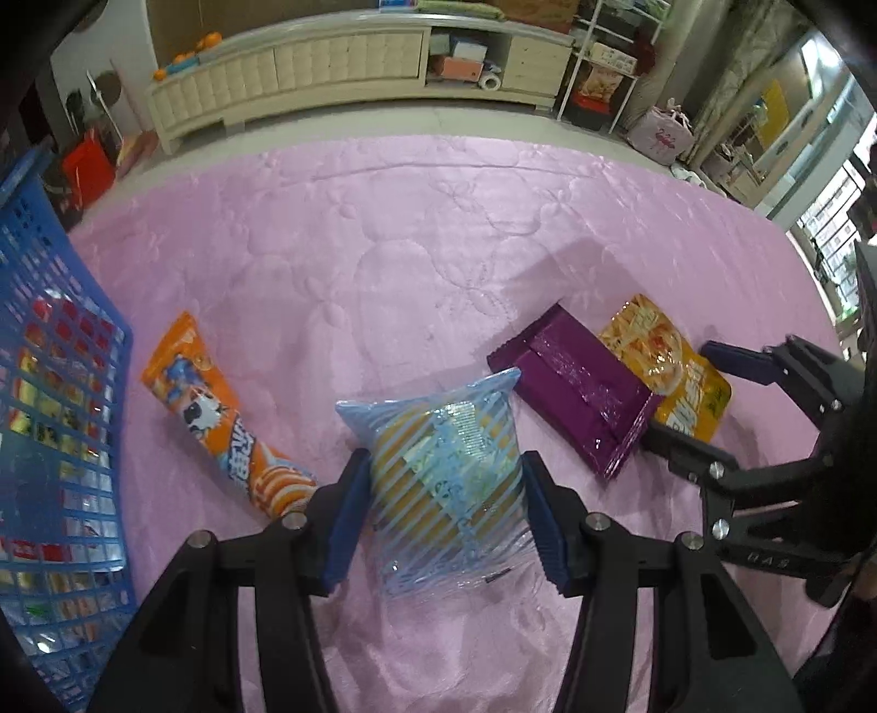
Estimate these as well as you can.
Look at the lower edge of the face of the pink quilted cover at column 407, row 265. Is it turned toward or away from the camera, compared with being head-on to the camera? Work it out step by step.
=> Normal (right, down, forward): x=0.10, y=-0.42, z=-0.90
Result: Toward.
